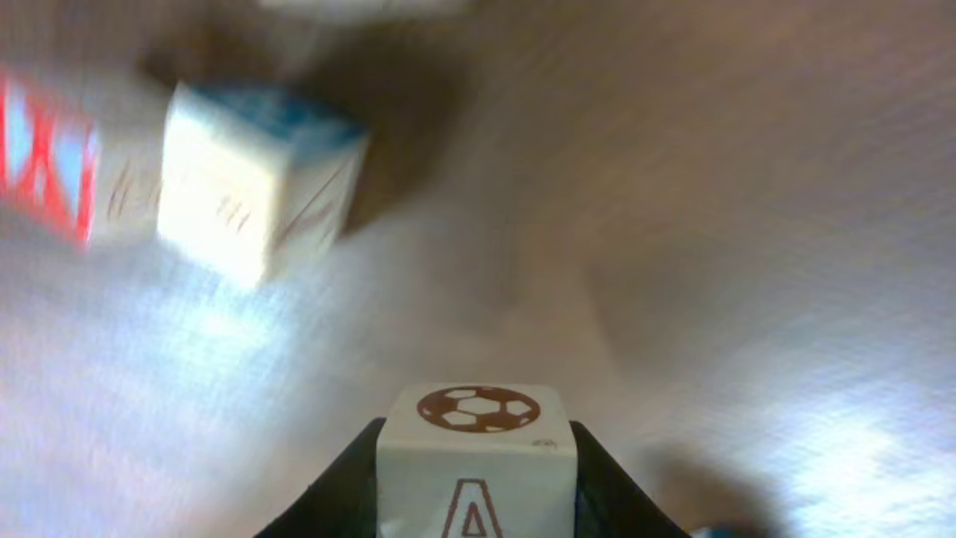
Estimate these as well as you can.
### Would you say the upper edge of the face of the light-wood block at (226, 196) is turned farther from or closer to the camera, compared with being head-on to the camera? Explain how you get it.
Normal (right, down, forward): x=-0.31, y=0.36, z=-0.88
Result: closer

